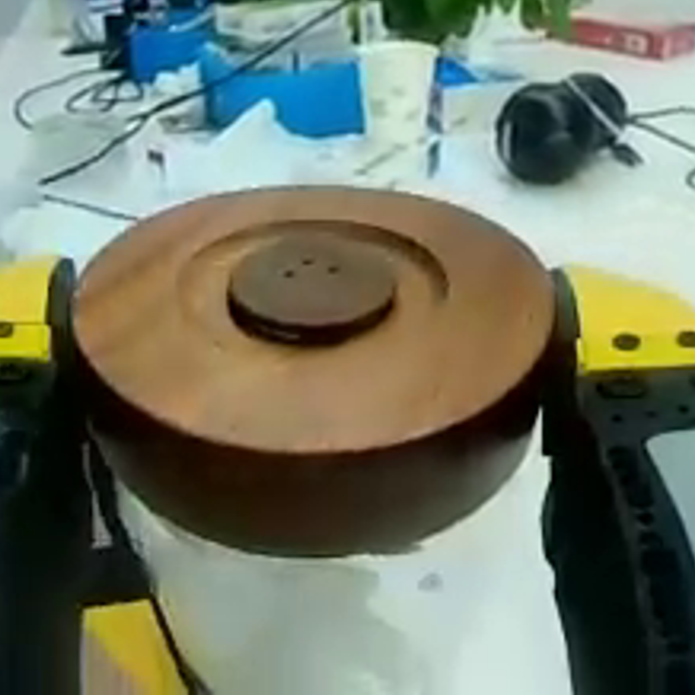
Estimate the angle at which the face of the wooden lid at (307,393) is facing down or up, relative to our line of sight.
42° up.
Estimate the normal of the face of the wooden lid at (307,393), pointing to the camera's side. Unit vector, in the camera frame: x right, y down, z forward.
x=0.01, y=-0.72, z=-0.70
